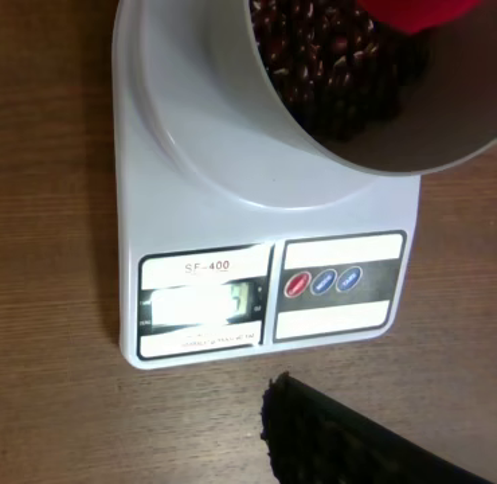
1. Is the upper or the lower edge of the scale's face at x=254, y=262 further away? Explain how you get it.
Normal (right, down, forward): [0.51, 0.27, -0.82]
Result: The lower edge.
